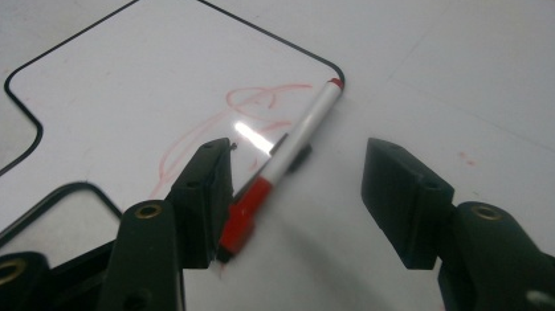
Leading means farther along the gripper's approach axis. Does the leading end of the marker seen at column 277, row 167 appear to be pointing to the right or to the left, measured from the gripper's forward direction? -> Right.
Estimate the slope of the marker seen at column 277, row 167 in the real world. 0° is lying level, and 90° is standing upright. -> 3°.
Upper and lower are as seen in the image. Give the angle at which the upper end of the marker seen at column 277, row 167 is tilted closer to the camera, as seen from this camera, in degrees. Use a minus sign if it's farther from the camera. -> -29
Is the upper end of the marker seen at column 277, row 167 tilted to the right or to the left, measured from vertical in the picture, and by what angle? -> 35° right.
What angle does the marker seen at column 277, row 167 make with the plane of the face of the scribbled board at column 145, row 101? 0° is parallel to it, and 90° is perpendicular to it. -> 3°.
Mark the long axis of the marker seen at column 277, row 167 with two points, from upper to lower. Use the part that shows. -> column 339, row 79 and column 214, row 256
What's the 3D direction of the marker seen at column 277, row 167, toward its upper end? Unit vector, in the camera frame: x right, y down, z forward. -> x=0.52, y=-0.72, z=0.45
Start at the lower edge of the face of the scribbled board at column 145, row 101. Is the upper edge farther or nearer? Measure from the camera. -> Farther.
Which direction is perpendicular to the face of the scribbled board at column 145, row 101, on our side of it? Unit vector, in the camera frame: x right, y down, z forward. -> x=-0.05, y=-0.50, z=-0.86
